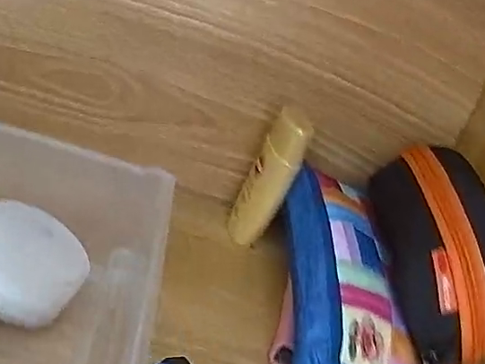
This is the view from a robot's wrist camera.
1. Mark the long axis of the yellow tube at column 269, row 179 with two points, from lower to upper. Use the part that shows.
column 236, row 244 and column 300, row 112
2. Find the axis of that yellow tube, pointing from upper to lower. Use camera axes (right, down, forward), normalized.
x=-0.39, y=0.79, z=0.47
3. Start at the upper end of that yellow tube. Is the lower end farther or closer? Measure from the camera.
Farther.
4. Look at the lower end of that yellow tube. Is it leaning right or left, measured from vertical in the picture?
Left.
